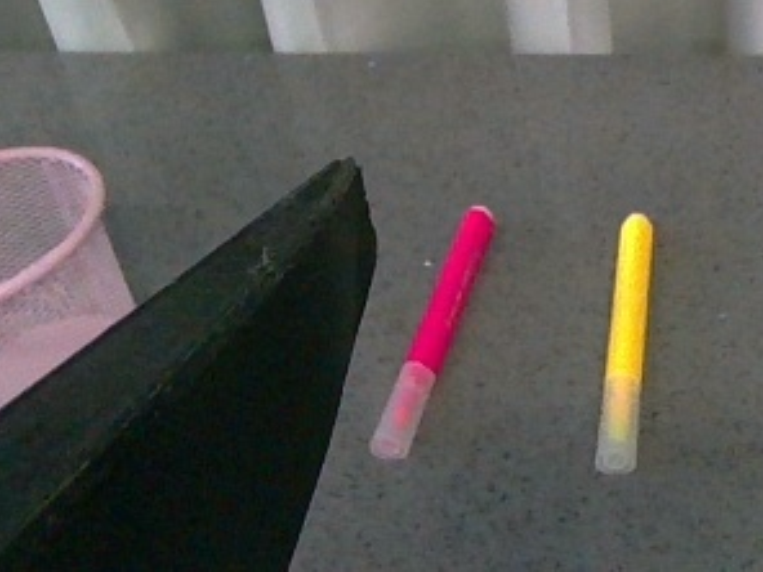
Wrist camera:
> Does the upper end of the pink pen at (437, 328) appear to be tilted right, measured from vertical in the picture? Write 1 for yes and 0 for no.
1
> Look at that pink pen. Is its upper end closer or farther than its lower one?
farther
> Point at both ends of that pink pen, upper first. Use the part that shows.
(485, 208) and (385, 459)
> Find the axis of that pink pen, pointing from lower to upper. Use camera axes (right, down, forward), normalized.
[0.33, -0.73, 0.59]
